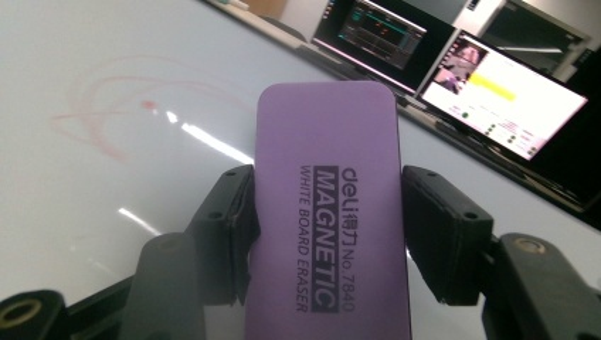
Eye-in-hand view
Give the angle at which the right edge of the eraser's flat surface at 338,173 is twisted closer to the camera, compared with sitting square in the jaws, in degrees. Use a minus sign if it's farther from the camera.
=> 1
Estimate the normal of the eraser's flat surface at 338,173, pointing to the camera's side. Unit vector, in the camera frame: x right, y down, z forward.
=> (-0.01, -0.13, -0.99)
